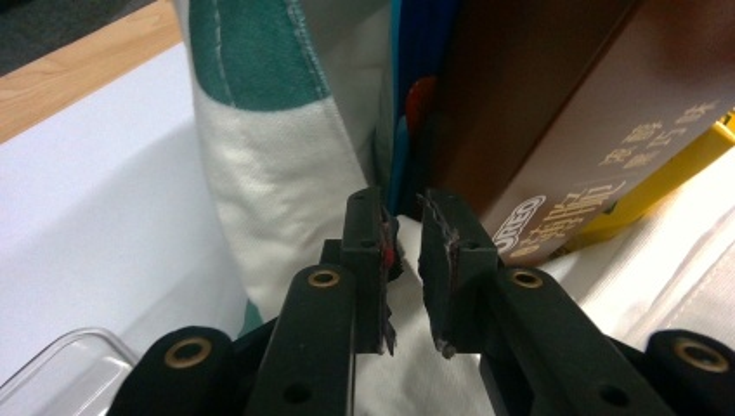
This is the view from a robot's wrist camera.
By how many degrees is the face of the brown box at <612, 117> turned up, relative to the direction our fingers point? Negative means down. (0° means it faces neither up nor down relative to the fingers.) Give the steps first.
Normal (right, down, forward): x=0.22, y=0.81, z=-0.55
Fingers: x=0.00, y=-0.30, z=0.95
Result: -38

